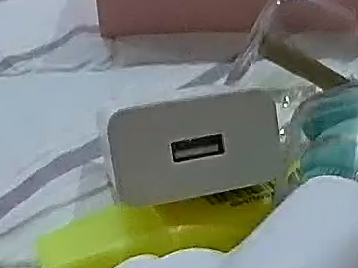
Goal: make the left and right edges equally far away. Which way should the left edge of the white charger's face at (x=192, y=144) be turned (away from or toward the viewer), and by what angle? Turn it 2 degrees away from the viewer.
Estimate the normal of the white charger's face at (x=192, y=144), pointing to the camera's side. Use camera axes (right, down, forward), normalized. [0.01, -0.01, -1.00]
